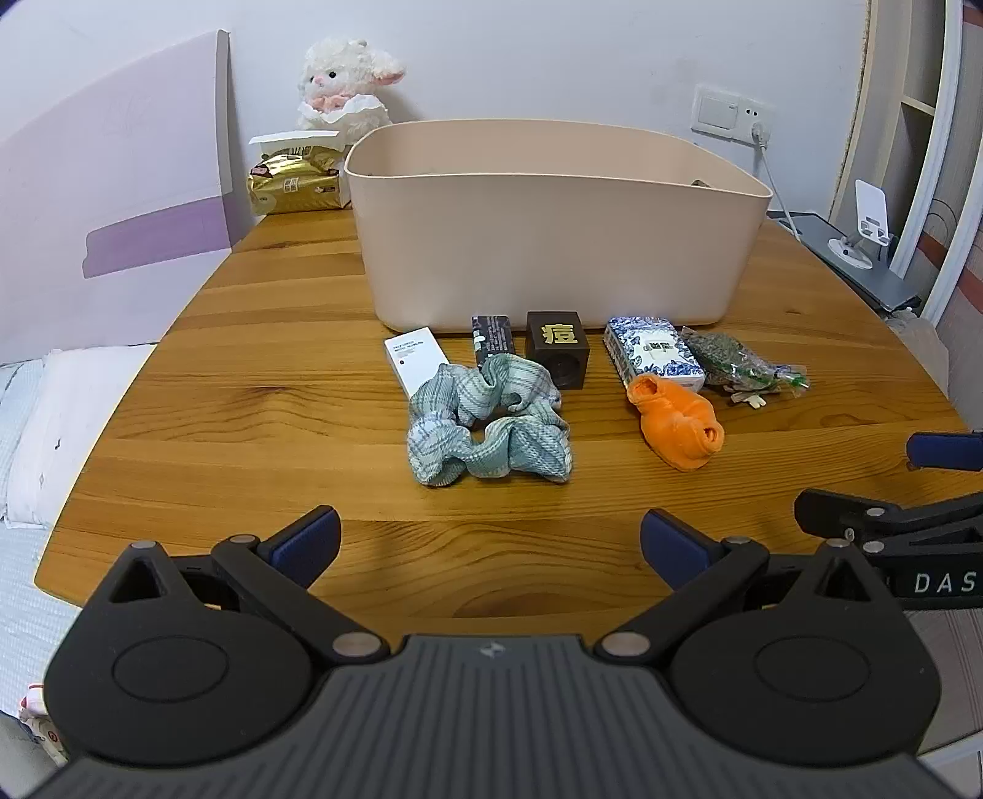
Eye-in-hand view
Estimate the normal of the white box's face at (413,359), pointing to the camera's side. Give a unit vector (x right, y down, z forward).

(-0.08, -0.61, -0.79)

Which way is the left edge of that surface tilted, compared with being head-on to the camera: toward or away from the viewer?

Away from the viewer.

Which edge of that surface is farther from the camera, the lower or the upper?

The upper edge.

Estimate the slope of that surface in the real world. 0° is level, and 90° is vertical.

10°.

